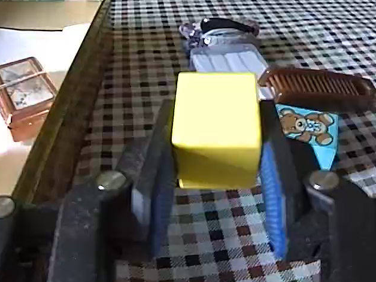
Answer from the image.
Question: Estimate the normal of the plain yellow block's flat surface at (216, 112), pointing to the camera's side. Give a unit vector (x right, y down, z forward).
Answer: x=-0.05, y=-0.53, z=-0.85

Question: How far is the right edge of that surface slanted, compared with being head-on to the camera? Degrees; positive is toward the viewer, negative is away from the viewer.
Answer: 0

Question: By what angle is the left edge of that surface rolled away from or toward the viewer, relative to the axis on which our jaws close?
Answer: 0 deg

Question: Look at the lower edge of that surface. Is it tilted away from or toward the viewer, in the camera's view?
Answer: toward

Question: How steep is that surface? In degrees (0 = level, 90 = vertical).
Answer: 14 deg

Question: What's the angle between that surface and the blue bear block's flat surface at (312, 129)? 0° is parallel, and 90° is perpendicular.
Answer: 14 deg

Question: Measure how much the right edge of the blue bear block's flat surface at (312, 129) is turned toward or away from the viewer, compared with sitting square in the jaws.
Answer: 3 deg away

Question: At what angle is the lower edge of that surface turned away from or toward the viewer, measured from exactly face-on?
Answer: 49 deg toward

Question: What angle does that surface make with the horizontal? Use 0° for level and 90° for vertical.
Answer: 0 deg

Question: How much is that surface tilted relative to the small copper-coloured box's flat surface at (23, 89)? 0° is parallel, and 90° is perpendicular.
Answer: 2 deg

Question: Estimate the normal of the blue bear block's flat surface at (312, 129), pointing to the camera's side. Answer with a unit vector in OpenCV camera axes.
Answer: x=0.01, y=-0.72, z=-0.70

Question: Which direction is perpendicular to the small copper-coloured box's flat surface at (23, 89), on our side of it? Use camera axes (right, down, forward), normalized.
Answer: x=0.01, y=-0.74, z=-0.67

